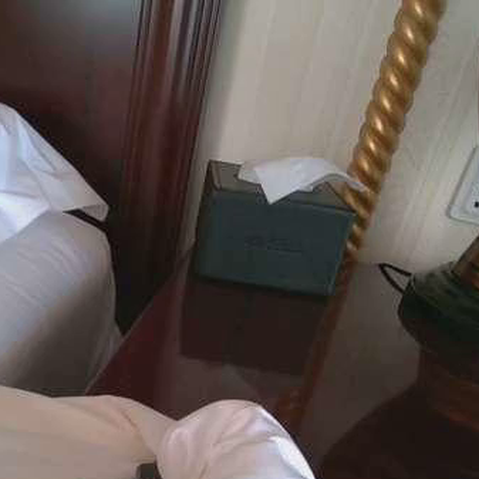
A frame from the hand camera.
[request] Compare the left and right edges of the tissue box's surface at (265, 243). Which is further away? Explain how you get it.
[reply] Normal (right, down, forward): (0.11, 0.38, -0.92)
Result: the right edge
